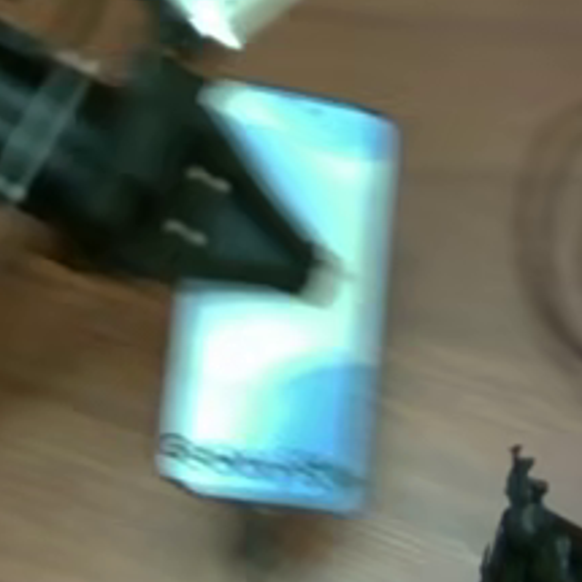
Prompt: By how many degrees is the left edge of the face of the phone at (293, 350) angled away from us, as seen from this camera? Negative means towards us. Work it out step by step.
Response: Normal (right, down, forward): (0.11, -0.23, -0.97)
Result: -7

